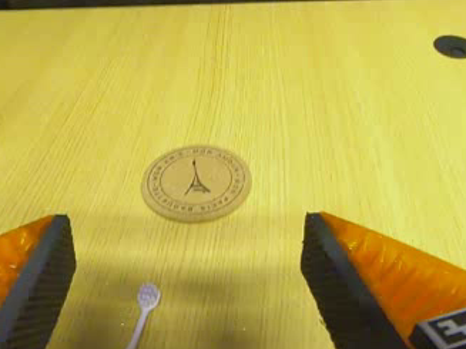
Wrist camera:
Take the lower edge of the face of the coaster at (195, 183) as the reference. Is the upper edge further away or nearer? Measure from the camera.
Further away.
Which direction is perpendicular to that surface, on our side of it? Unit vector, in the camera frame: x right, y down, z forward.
(-0.03, -0.60, -0.80)
